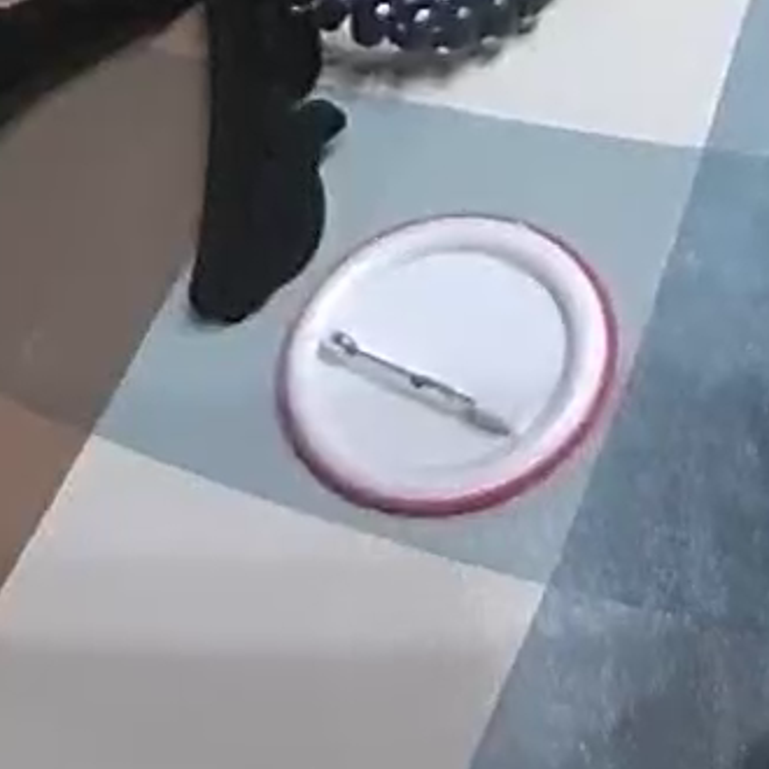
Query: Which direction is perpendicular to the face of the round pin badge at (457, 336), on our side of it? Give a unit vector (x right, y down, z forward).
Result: (-0.26, -0.39, -0.88)
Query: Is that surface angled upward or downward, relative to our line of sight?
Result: Up
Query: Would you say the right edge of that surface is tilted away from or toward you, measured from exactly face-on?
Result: Toward
